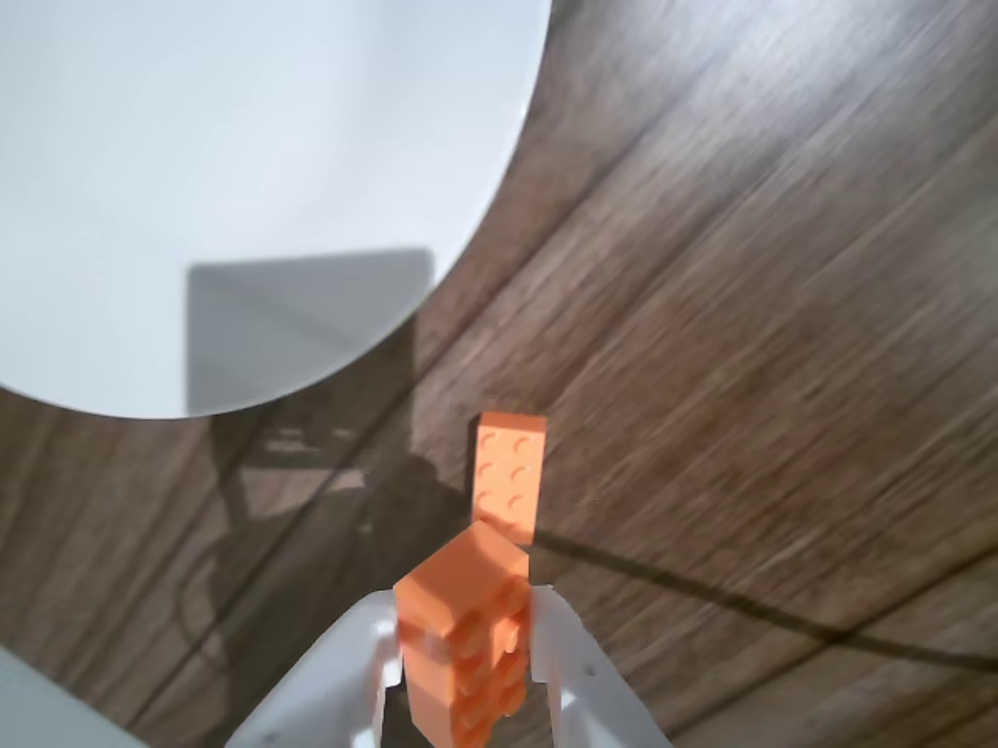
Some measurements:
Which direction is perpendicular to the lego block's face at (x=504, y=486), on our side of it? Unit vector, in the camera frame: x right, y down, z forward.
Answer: x=0.02, y=0.30, z=-0.95
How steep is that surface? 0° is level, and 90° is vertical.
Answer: 6°
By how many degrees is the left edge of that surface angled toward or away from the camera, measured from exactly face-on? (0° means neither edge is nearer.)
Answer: 2° toward
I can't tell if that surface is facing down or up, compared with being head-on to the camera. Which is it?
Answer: Down
